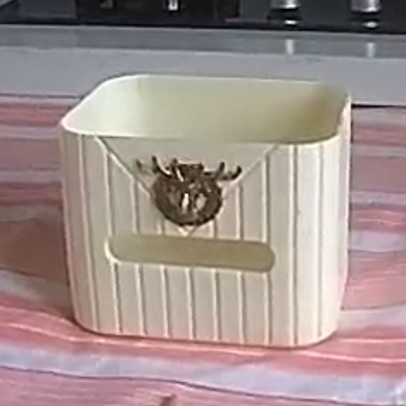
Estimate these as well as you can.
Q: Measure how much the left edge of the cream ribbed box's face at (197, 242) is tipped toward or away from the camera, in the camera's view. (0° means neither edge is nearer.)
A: 13 deg away
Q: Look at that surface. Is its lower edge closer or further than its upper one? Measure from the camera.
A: Further
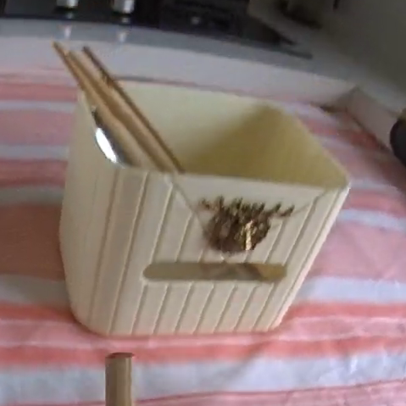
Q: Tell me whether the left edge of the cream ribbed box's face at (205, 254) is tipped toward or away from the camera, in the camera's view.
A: Toward
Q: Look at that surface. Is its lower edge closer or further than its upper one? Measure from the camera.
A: Further
